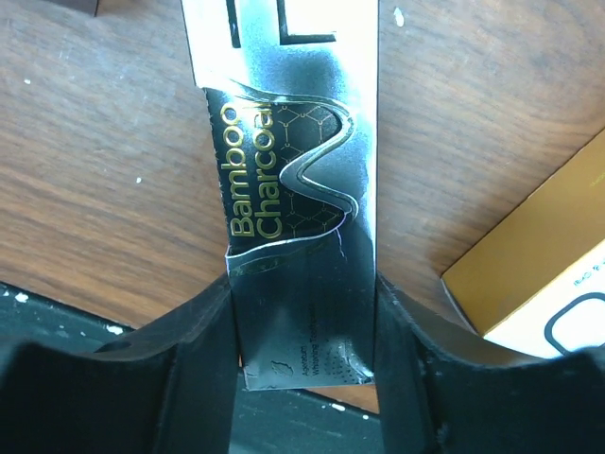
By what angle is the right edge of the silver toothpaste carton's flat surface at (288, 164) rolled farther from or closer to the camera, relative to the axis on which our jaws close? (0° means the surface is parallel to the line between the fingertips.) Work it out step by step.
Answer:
Normal (right, down, forward): (0.00, 0.32, -0.95)
Line between the fingertips: (1.00, 0.00, -0.02)
Result: Farther by 1°
